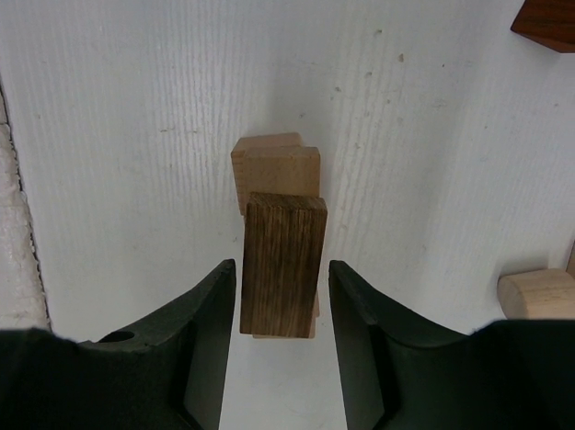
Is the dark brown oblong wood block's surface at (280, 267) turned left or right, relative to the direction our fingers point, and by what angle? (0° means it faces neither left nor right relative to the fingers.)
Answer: 1 deg left
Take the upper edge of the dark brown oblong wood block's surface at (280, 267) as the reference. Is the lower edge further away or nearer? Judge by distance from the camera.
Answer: Further away
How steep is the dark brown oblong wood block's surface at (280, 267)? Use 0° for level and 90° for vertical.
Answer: 6 deg
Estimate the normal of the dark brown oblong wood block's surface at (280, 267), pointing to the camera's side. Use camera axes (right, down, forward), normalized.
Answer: x=-0.01, y=0.28, z=-0.96
